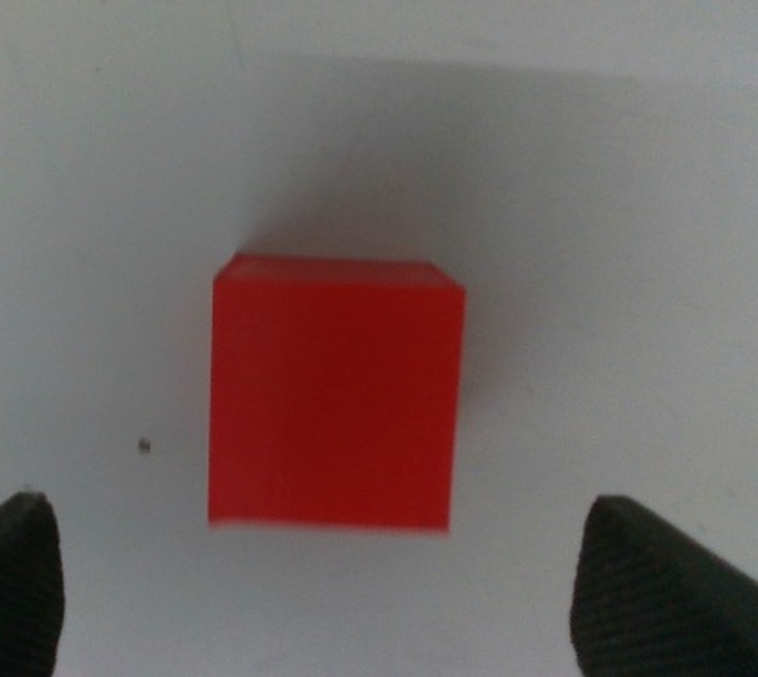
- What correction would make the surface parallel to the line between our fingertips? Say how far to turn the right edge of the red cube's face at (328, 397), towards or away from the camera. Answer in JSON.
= {"turn": "away", "degrees": 3}
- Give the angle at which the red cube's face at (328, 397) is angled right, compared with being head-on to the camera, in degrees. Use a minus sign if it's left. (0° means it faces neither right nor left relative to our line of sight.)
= 1
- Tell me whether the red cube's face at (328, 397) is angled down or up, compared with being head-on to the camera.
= down
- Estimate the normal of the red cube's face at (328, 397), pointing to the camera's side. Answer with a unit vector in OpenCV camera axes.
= x=0.08, y=0.13, z=-0.99
